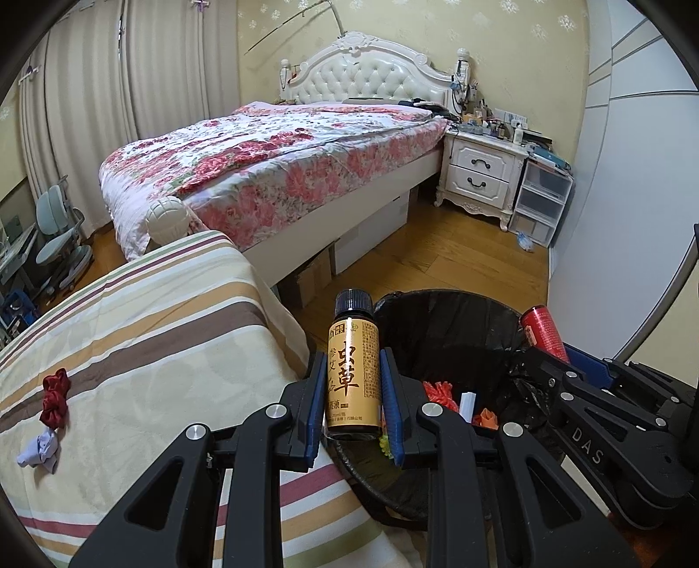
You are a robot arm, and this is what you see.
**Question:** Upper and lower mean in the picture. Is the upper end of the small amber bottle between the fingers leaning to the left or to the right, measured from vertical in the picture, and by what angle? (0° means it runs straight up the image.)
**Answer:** 0°

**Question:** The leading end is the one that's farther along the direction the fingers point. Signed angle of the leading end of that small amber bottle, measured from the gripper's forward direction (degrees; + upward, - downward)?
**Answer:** 35

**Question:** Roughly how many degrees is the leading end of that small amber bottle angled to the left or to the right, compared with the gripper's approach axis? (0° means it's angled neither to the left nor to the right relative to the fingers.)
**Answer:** 0°

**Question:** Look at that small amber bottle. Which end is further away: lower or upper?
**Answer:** the upper end

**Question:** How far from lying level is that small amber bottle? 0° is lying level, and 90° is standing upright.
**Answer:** 6°

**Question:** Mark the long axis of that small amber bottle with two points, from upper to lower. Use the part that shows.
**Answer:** x=353, y=289 and x=354, y=440

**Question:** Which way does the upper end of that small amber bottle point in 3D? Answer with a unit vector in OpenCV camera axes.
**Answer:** x=0.01, y=-0.74, z=0.67

